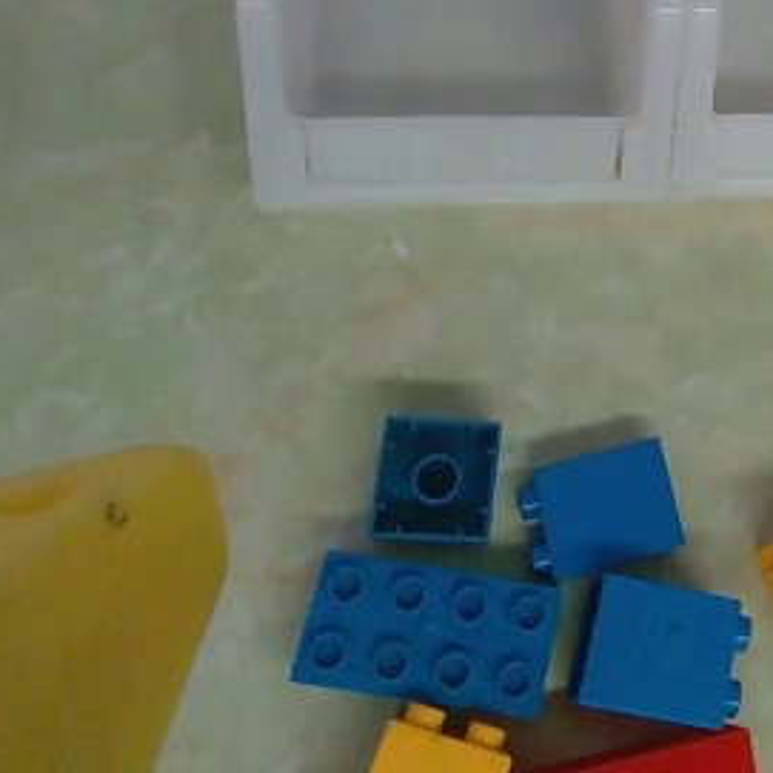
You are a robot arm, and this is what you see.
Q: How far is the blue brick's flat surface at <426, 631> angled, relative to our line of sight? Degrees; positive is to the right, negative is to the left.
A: -2
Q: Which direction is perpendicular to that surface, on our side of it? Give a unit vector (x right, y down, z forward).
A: (-0.06, -0.23, -0.97)
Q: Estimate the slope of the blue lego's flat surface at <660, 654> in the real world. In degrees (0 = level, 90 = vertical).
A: 1°
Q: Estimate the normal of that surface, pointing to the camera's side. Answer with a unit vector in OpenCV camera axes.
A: (-0.05, -0.21, -0.98)
